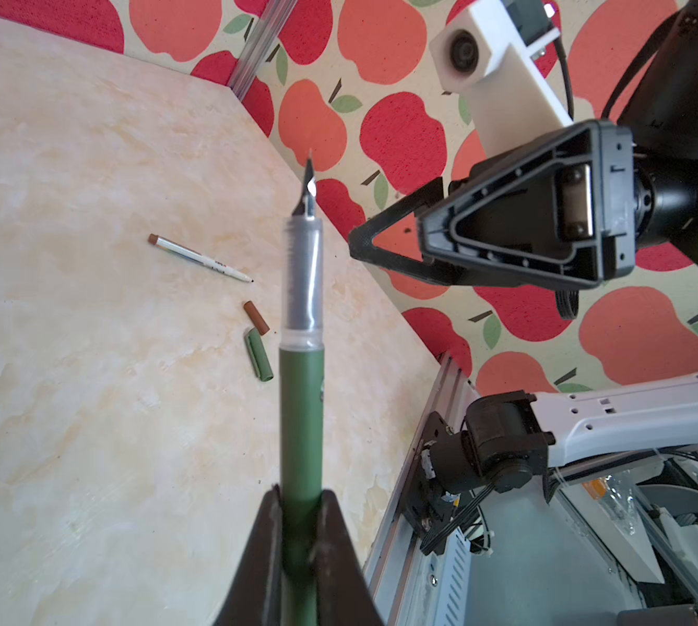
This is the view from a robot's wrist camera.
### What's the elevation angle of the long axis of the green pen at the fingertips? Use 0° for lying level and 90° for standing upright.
33°

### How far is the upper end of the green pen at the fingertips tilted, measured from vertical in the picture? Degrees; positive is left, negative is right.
-1

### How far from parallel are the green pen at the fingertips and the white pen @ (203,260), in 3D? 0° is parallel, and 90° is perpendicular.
75°

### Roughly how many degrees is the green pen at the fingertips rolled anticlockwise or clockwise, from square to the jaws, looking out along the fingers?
2° clockwise

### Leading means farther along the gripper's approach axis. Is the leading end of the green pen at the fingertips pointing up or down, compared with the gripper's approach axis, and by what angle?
61° up

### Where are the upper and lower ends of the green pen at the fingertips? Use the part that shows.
(306,157) and (296,625)

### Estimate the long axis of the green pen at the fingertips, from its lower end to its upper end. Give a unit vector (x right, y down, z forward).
(0.02, -1.00, 0.03)

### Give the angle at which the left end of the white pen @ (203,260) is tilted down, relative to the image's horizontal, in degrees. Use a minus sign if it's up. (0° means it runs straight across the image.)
-23

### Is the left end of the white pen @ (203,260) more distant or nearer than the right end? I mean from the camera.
Nearer

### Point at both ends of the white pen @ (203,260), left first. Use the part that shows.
(148,236) and (253,281)

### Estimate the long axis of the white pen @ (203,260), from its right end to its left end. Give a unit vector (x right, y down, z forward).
(-0.68, -0.29, -0.67)

